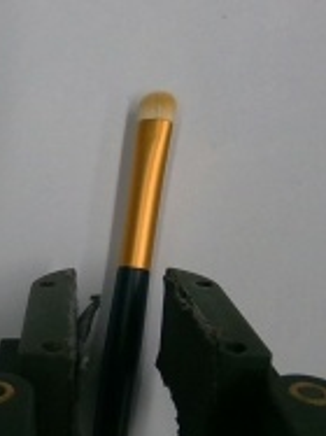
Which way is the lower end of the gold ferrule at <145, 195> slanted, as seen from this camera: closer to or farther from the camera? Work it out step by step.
Ends: lower <135, 268>; upper <156, 119>
Axis, upper to lower (right, down, forward): x=-0.12, y=0.95, z=-0.29
Result: Closer.
